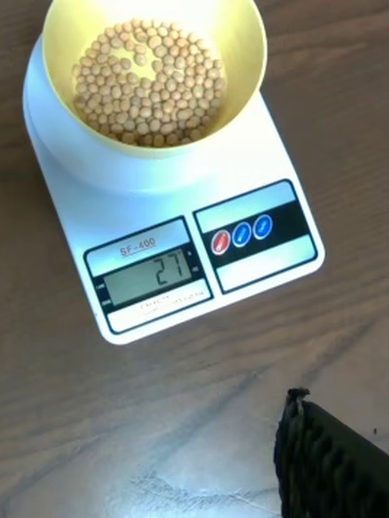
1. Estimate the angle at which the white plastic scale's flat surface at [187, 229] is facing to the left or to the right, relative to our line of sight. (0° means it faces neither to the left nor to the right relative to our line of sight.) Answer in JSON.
{"direction": "right", "degrees": 10}
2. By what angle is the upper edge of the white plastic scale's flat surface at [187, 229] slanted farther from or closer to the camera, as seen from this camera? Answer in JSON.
{"direction": "farther", "degrees": 8}
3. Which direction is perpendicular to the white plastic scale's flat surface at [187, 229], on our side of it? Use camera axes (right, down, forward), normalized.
(0.19, -0.07, -0.98)
